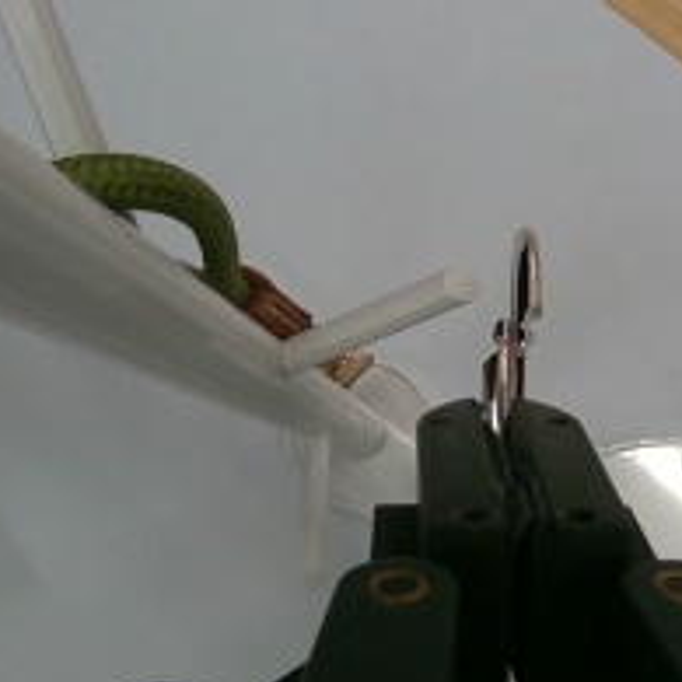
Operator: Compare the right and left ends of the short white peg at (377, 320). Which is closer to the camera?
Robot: Right.
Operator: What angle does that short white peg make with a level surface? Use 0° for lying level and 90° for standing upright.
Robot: 32°.
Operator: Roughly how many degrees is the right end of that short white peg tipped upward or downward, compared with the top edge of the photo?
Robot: Up by 23°.
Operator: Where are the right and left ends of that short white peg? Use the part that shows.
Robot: (476, 278) and (278, 363)
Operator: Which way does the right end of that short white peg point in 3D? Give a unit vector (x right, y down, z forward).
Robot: x=0.68, y=-0.29, z=-0.68
